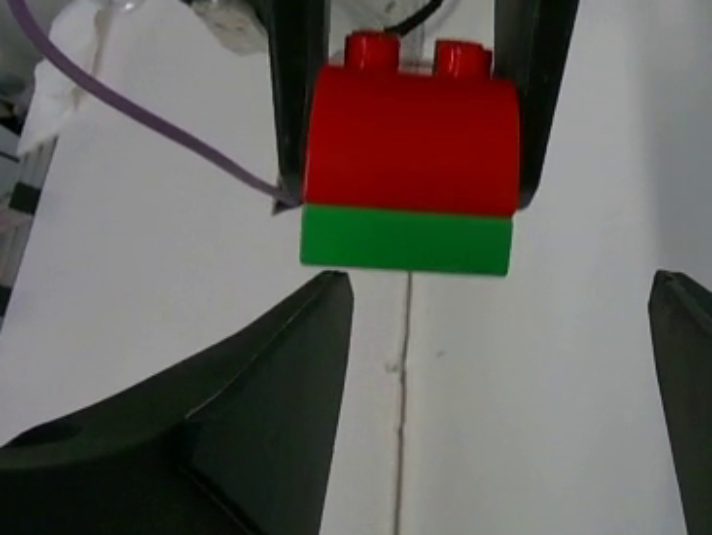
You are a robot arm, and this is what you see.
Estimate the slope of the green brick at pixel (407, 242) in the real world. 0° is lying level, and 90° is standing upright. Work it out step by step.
Ends: right (510, 250); left (300, 233)
Axis, left to right (right, down, forward): (1.00, 0.08, -0.02)
Up: (-0.69, -0.29, -0.66)
Result: 45°
